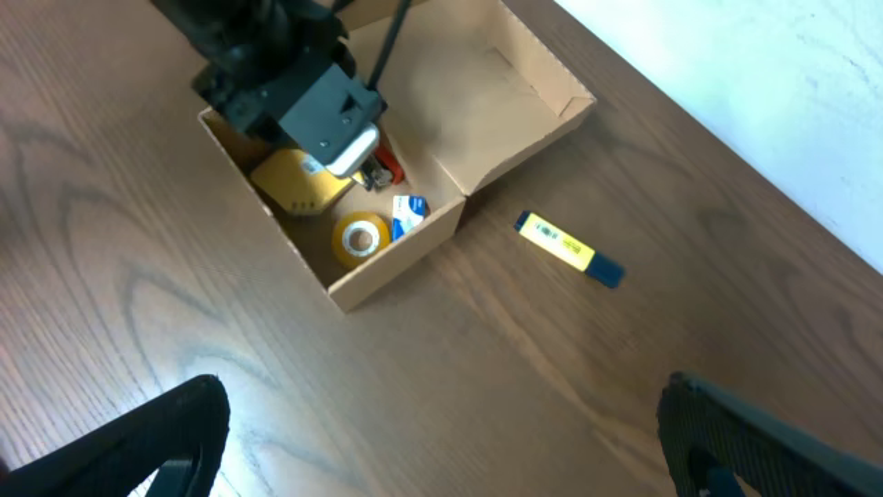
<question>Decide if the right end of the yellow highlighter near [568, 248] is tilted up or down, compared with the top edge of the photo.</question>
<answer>Down</answer>
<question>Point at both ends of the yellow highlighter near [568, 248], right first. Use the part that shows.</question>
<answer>[621, 280] and [518, 219]</answer>
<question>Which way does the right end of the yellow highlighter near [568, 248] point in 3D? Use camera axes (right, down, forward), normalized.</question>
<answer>(0.85, 0.52, -0.12)</answer>
